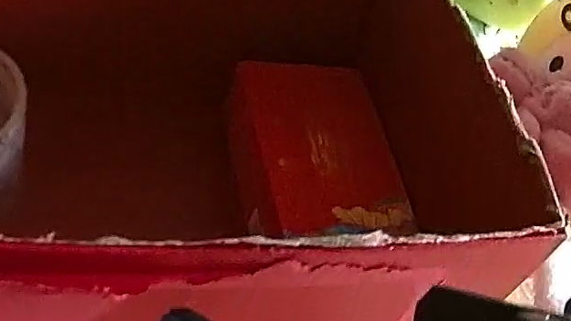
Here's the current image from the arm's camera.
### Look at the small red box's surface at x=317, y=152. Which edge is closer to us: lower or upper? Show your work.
Normal (right, down, forward): [0.33, -0.63, -0.70]
Result: The lower edge.

